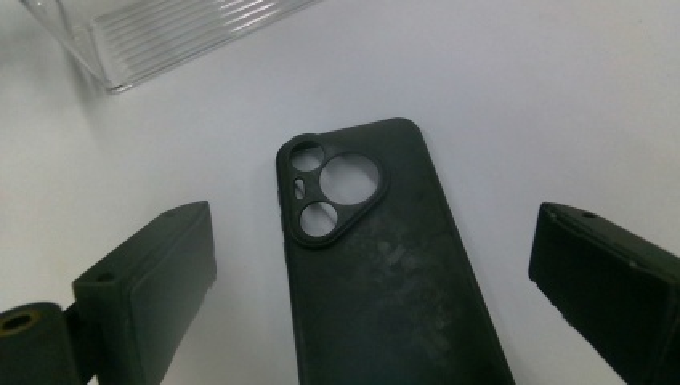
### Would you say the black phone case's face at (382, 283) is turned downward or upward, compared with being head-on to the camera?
Up

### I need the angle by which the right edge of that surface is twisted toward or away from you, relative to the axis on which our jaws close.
7 deg toward

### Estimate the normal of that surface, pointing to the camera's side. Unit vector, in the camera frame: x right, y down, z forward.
(-0.12, -0.46, -0.88)

